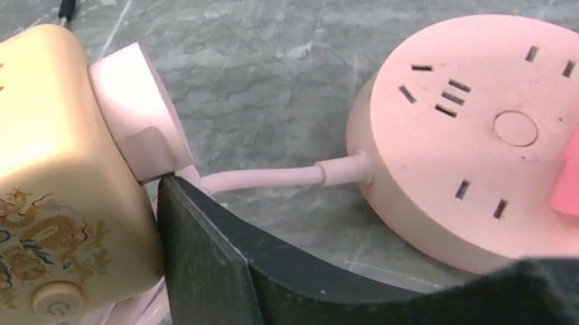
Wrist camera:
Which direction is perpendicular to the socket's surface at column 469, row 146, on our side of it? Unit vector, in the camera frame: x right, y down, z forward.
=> [0.05, -0.34, -0.94]
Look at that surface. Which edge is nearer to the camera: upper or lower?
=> the lower edge
